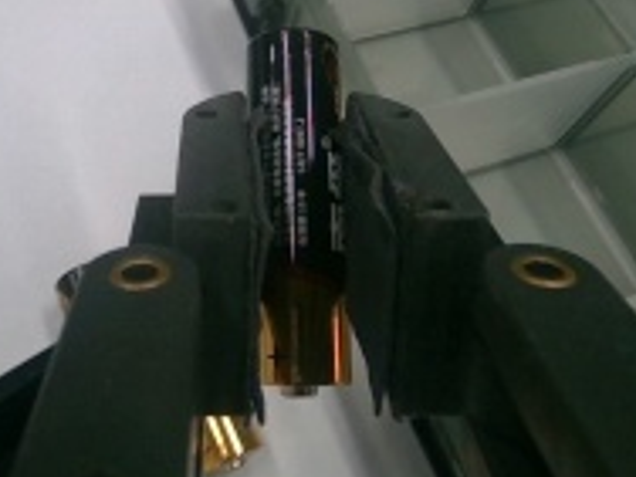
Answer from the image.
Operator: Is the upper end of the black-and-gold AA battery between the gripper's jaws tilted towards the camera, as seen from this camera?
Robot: no
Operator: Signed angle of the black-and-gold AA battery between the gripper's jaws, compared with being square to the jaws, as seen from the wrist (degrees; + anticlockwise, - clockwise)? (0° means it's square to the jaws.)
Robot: 1
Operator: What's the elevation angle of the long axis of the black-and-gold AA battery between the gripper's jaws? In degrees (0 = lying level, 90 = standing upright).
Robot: 13 degrees
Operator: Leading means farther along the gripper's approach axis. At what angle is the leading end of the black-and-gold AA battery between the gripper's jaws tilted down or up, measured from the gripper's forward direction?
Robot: 53 degrees up
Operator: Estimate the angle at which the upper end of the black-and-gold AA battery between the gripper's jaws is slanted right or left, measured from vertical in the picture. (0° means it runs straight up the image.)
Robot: 2 degrees left
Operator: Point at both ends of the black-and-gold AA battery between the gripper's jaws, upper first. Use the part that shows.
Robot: (296, 28) and (311, 394)
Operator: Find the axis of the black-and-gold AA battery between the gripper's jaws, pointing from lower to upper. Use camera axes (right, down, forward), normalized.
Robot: (-0.04, -0.99, 0.15)
